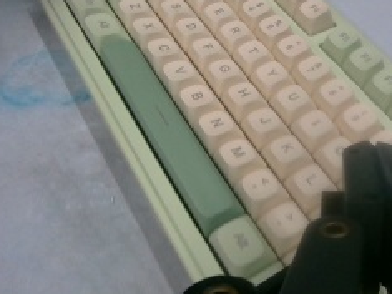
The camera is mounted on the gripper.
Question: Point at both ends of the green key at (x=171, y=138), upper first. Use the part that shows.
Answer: (x=110, y=37) and (x=224, y=225)

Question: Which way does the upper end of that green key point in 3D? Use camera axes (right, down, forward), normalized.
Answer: x=-0.41, y=-0.70, z=0.59

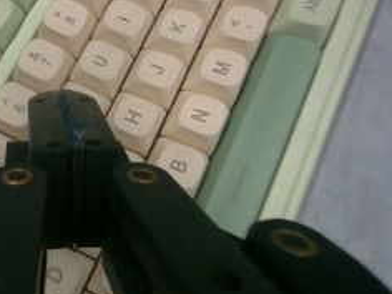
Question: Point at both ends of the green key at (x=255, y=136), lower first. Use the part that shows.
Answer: (x=217, y=226) and (x=296, y=37)

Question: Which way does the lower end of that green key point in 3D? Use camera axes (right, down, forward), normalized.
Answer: x=-0.36, y=0.85, z=-0.37

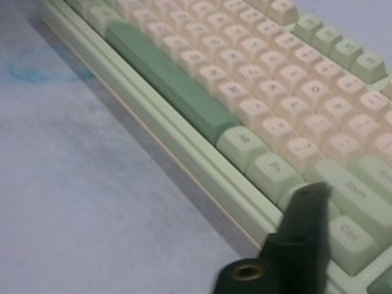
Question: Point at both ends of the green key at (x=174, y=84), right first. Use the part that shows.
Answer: (x=228, y=133) and (x=108, y=24)

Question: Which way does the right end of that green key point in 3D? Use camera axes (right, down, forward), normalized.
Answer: x=0.49, y=0.53, z=-0.69

